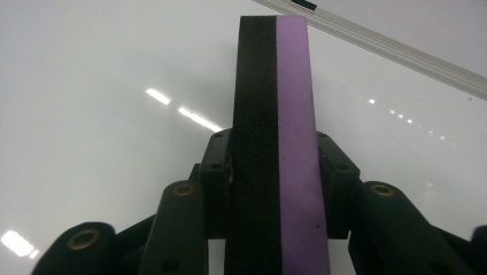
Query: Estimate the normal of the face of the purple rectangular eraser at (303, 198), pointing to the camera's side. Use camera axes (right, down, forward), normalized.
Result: (0.02, -0.46, -0.89)
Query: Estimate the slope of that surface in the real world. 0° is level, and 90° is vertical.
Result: 4 degrees
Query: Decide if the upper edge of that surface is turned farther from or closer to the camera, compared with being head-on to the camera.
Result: farther
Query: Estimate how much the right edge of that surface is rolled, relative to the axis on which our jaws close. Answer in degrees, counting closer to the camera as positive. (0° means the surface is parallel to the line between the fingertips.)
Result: -1
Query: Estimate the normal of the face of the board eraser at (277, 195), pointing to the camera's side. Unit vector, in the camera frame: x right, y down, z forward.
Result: (0.01, -0.46, -0.89)
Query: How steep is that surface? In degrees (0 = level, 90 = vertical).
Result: 5 degrees
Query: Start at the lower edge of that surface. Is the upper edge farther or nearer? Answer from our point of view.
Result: farther
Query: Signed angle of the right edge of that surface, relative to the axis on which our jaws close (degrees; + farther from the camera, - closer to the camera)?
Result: 0
